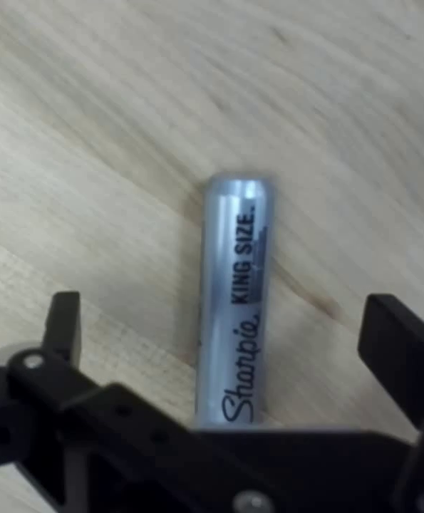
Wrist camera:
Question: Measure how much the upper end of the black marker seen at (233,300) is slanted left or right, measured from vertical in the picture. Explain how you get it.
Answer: Ends: upper (241,173); lower (226,430)
Result: right by 3°

